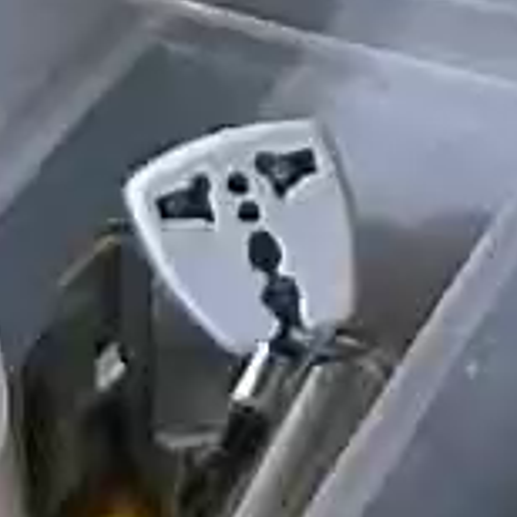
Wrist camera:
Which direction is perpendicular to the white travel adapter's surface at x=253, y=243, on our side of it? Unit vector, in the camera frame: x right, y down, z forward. (0.11, 0.02, -0.99)
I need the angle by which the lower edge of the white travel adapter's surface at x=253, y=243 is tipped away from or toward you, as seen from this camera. 1 degree away
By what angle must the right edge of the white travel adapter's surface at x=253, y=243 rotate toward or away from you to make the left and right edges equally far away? turn it 6 degrees toward me
